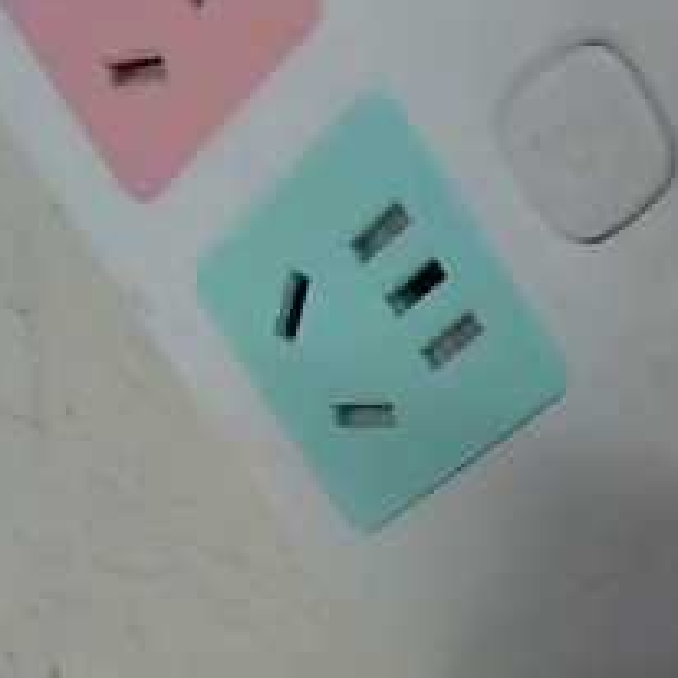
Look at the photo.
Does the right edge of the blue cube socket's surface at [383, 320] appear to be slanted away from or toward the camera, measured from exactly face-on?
Toward.
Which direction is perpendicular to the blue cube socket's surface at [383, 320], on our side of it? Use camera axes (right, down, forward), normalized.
[-0.61, 0.20, -0.77]
